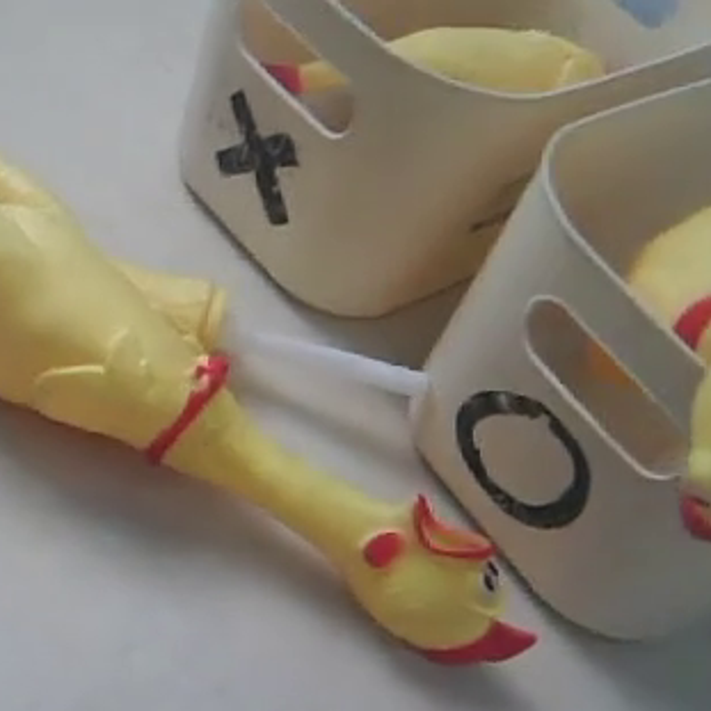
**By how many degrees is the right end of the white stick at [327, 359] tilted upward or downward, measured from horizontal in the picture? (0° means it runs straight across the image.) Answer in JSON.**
{"direction": "down", "degrees": 15}

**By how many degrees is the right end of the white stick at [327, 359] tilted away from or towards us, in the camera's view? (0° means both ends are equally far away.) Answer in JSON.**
{"direction": "towards", "degrees": 3}

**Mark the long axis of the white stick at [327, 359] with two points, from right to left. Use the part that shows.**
[427, 386] and [230, 333]

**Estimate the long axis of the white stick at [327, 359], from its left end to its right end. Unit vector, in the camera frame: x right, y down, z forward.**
x=0.96, y=0.28, z=-0.03

